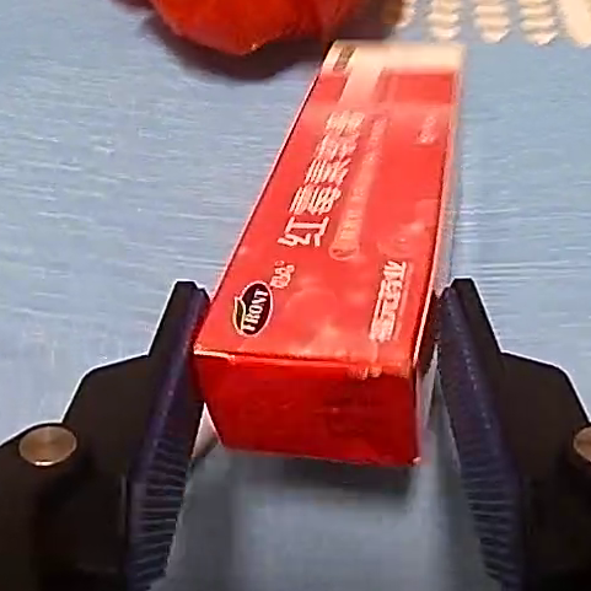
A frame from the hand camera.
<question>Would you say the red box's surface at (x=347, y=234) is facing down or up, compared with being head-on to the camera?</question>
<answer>Up</answer>
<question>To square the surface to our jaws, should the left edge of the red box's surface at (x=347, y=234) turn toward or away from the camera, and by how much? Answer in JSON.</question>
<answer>{"turn": "toward", "degrees": 3}</answer>
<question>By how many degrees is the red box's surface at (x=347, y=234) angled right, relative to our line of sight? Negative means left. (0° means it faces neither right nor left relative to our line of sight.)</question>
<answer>-3</answer>
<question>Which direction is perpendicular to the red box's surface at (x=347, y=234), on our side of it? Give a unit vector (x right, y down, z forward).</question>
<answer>[-0.07, -0.74, -0.67]</answer>
